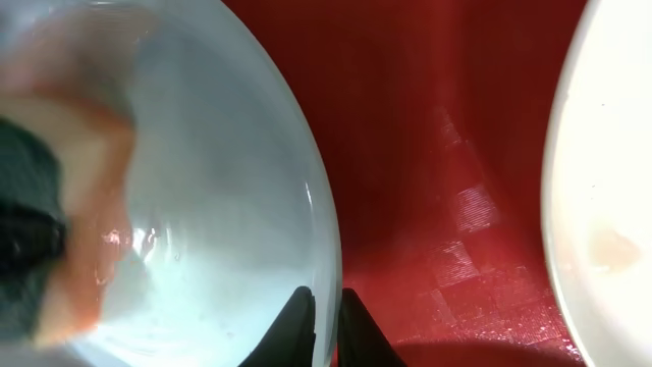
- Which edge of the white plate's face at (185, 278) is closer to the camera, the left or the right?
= right
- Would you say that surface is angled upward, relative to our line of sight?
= no
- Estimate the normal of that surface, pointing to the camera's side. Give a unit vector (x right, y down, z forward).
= x=-0.20, y=0.19, z=-0.96
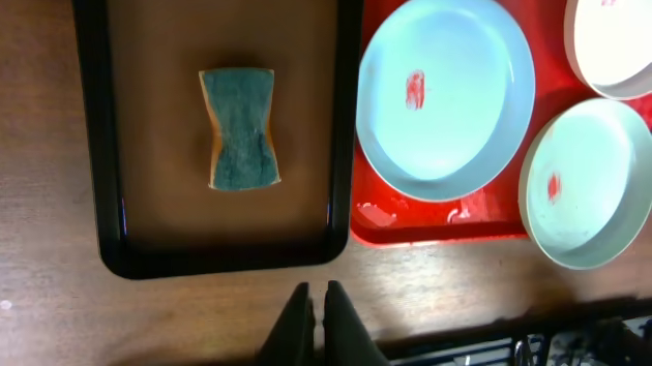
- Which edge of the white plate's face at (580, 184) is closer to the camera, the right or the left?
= left
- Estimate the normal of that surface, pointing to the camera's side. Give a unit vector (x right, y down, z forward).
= x=0.27, y=0.15, z=-0.95
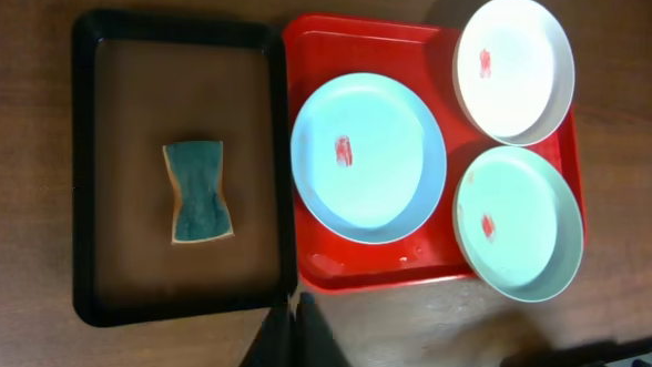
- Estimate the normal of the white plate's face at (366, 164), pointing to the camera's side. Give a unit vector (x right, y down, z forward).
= x=0.34, y=-0.10, z=-0.93
